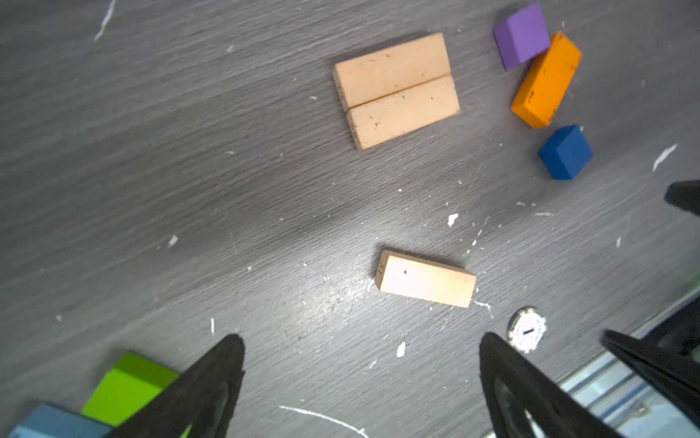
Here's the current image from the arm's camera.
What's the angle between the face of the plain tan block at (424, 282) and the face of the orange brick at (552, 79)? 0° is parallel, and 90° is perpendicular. 2°
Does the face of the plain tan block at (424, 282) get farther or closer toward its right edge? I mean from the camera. farther
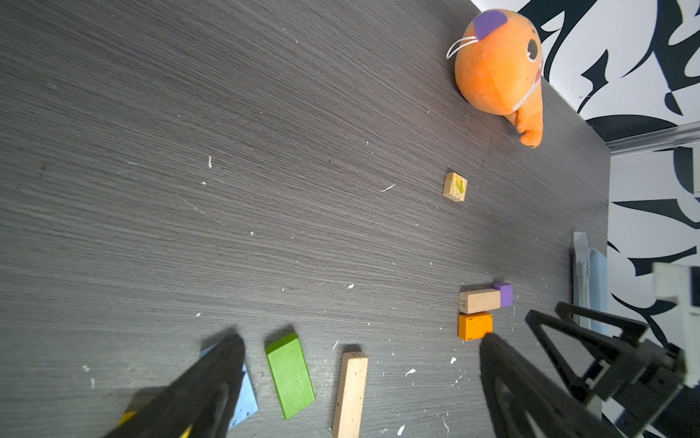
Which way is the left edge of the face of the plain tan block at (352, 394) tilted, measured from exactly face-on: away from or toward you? toward
